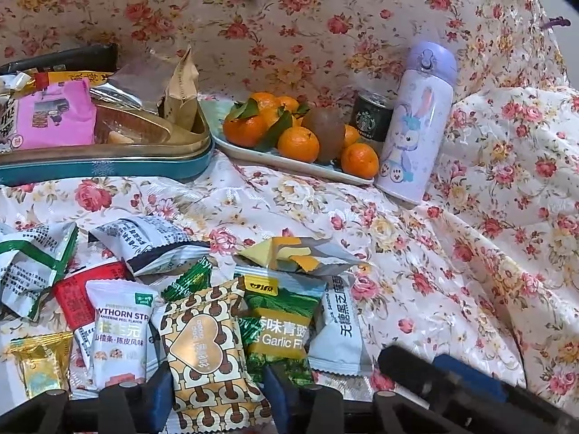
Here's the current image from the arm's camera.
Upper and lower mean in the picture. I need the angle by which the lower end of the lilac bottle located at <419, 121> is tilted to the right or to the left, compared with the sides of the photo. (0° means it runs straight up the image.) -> 14 degrees to the left.
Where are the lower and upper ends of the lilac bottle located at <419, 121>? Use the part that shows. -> <396, 198> and <436, 43>
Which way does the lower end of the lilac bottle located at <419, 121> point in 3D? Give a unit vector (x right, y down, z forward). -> x=-0.26, y=0.93, z=0.27
